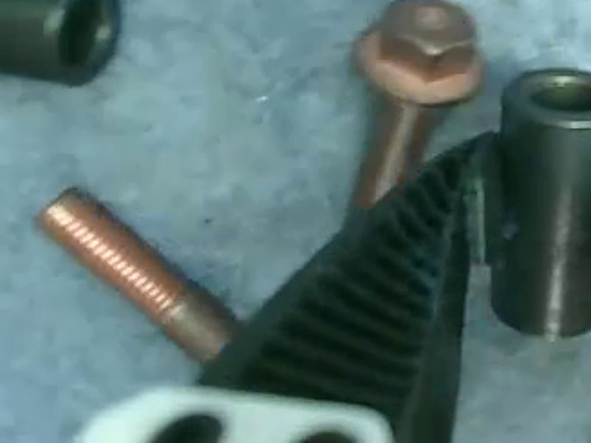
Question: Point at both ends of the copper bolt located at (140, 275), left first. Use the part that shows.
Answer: (53, 200) and (223, 346)

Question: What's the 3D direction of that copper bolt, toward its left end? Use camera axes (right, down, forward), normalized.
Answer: x=-0.72, y=-0.68, z=-0.12

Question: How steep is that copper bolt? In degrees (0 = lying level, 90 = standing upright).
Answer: 5 degrees.

